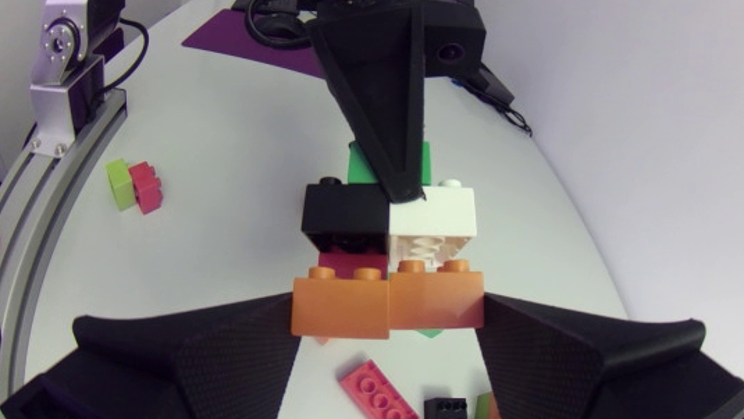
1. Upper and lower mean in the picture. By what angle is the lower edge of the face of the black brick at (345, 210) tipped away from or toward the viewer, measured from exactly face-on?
Toward by 19 deg
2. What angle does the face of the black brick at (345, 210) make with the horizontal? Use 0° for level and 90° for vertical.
35 deg
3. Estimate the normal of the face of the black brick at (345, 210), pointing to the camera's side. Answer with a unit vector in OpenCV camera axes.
x=-0.05, y=-0.33, z=-0.94
